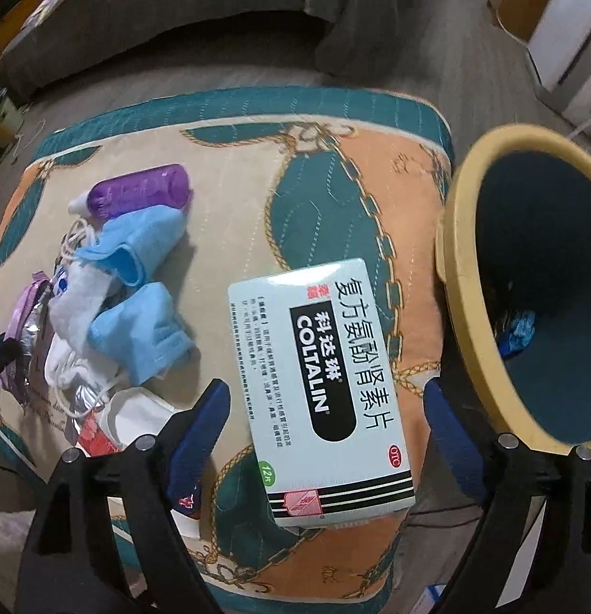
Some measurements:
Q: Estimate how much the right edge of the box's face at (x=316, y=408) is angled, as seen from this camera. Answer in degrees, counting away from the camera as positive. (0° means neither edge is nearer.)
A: -4
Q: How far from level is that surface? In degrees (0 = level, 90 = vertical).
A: 1°
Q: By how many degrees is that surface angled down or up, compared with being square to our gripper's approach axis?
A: up by 27°
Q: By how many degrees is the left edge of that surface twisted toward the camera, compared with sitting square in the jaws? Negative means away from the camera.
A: -2
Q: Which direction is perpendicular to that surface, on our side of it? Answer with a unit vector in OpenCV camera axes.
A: x=-0.13, y=-0.21, z=-0.97
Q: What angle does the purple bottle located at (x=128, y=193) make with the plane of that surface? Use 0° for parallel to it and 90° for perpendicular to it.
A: 1°
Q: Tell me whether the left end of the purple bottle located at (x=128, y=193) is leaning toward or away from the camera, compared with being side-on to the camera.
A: away
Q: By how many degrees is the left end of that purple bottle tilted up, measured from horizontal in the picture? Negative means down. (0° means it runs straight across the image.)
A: -14
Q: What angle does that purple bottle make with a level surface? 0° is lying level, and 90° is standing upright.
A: 1°
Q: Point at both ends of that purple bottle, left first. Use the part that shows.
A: (x=68, y=211) and (x=189, y=180)
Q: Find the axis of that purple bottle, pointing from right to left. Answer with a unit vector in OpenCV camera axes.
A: x=-0.99, y=-0.01, z=0.16
